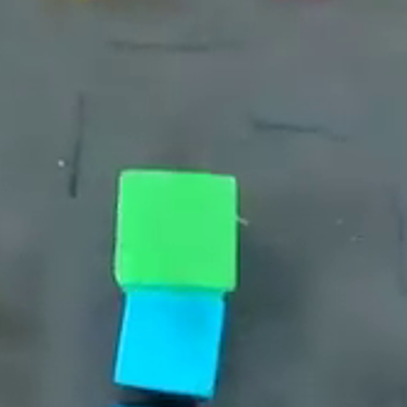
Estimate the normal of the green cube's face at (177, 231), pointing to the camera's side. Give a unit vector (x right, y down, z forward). [0.08, -0.27, -0.96]
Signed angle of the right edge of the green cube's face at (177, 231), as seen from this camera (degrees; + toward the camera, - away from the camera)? -2
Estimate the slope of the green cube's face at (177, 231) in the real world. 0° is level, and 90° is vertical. 2°.
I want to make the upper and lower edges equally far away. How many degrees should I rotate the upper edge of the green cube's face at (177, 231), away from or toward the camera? Turn it toward the camera by 12°.
